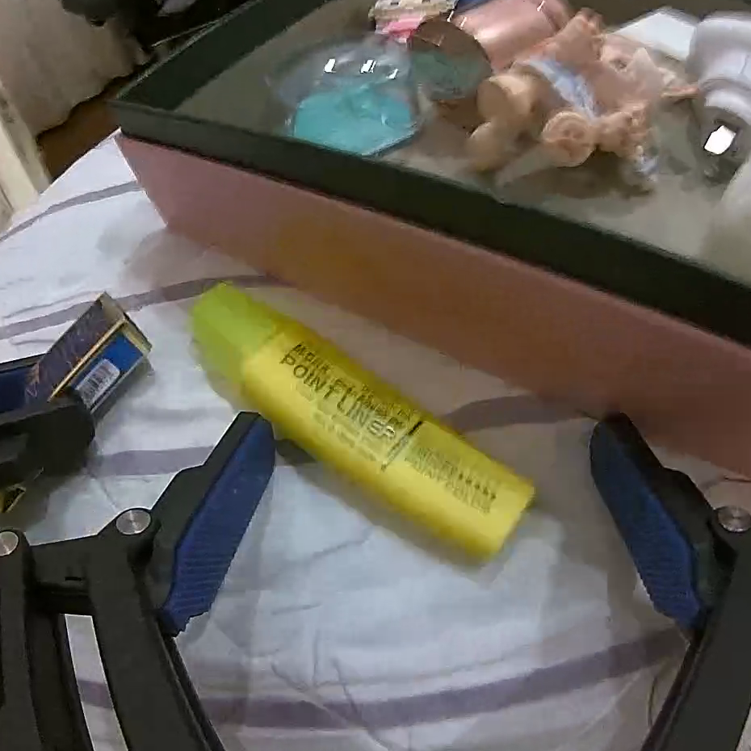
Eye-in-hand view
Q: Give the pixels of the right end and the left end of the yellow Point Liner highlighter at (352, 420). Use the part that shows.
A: (512, 531) and (201, 296)
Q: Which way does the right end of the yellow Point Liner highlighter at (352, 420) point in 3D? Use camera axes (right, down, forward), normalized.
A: (0.76, 0.53, -0.37)
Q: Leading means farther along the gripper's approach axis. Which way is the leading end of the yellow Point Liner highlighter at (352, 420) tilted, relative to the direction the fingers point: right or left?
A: left
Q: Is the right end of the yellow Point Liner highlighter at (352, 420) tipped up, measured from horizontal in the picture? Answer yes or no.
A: no
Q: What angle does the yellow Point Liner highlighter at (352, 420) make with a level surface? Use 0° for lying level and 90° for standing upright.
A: 3 deg
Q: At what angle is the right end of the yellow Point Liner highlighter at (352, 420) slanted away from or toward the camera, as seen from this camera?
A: 24 deg toward
